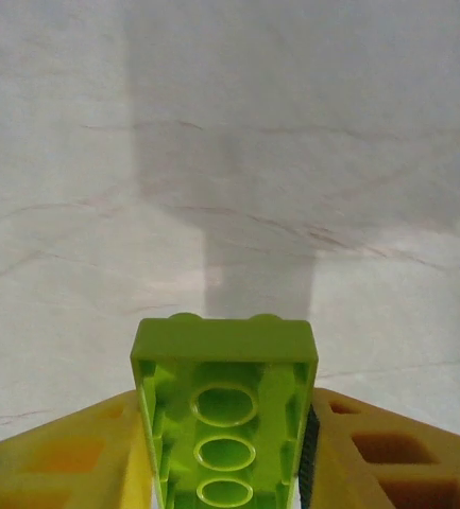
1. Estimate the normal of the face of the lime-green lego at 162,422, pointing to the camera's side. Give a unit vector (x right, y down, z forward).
x=-0.01, y=0.49, z=-0.87
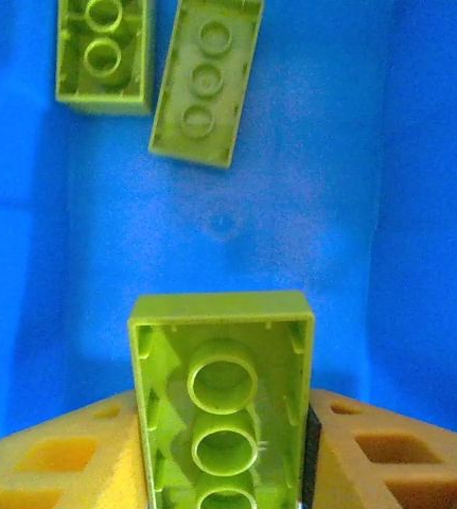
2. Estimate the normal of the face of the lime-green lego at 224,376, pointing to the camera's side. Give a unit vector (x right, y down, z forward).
x=0.03, y=0.23, z=-0.97
